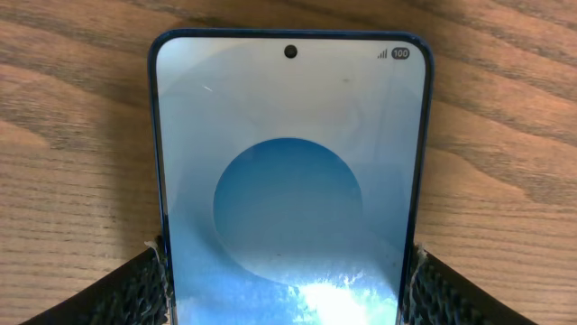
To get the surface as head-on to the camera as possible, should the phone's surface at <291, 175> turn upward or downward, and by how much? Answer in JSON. {"turn": "up", "degrees": 15}
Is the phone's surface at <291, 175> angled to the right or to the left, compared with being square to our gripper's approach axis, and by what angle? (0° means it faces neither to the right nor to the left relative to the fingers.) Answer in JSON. {"direction": "right", "degrees": 3}
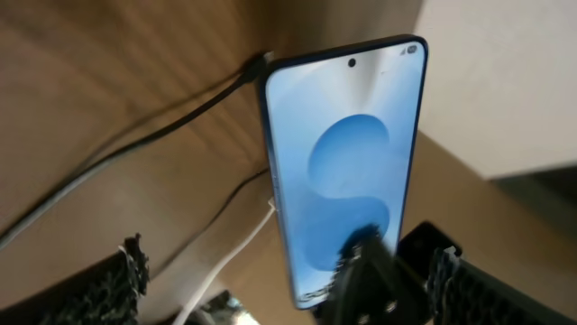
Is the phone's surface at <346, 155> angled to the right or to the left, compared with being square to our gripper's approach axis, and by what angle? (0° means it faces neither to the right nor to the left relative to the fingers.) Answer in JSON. {"direction": "right", "degrees": 26}
